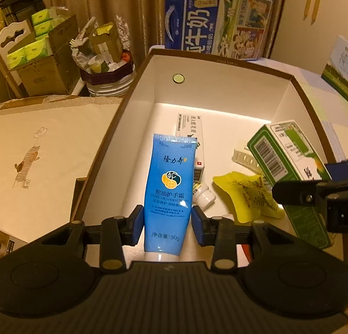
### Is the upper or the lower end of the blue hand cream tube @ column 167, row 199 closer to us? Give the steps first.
Ends: lower column 161, row 262; upper column 173, row 135
Axis, upper to lower (right, down, forward): (-0.08, 0.90, -0.42)
Result: lower

